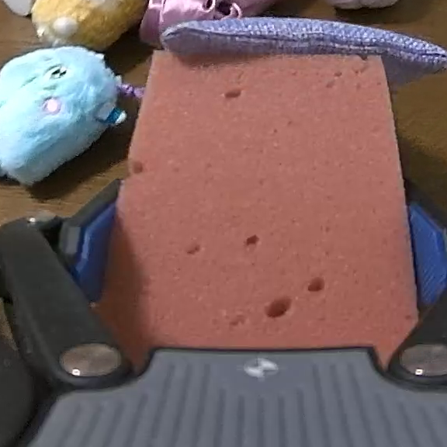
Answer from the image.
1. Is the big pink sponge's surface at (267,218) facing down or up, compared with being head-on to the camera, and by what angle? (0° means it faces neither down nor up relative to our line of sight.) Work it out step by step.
Normal (right, down, forward): (-0.09, -0.55, -0.83)
Result: Up by 34°.
